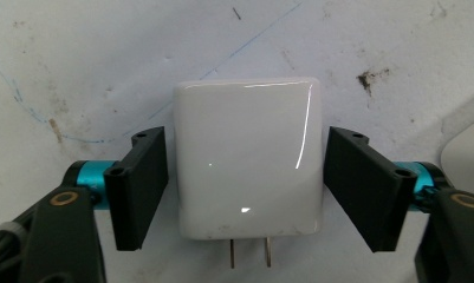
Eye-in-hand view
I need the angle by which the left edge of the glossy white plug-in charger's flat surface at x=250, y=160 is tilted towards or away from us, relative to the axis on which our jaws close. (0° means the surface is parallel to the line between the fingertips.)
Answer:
1° away
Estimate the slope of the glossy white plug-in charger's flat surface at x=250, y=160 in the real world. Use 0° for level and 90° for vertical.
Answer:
2°
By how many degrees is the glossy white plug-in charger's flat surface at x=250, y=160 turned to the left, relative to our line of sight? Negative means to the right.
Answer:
-5
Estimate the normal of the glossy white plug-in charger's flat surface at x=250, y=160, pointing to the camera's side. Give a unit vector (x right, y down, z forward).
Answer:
(0.04, 0.01, -1.00)
